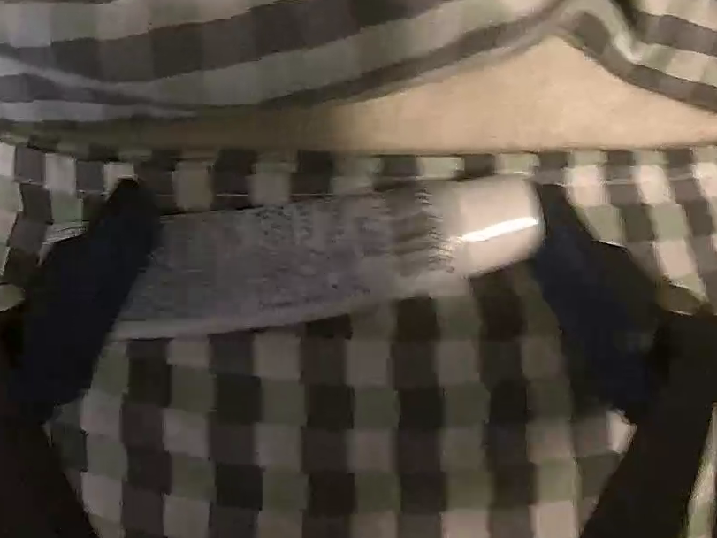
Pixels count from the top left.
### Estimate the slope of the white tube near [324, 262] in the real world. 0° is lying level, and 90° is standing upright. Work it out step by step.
Ends: right [540, 211]; left [104, 290]
Axis, left to right (right, down, forward): [0.98, -0.20, -0.05]
Up: [0.04, -0.16, -0.99]
Result: 7°

